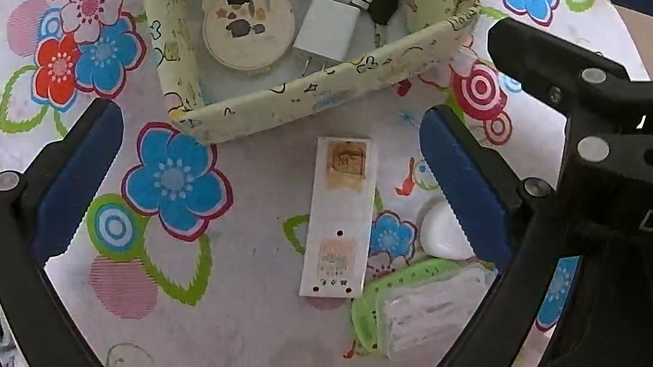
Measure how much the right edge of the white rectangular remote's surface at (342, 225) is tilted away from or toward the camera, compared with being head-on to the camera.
away from the camera by 9 degrees
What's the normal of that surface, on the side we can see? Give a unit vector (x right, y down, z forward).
[0.11, 0.02, -0.99]
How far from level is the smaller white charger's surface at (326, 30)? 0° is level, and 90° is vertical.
5 degrees
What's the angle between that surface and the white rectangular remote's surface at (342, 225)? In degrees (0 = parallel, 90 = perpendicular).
5 degrees
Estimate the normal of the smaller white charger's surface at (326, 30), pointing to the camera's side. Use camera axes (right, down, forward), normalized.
[0.01, 0.01, -1.00]
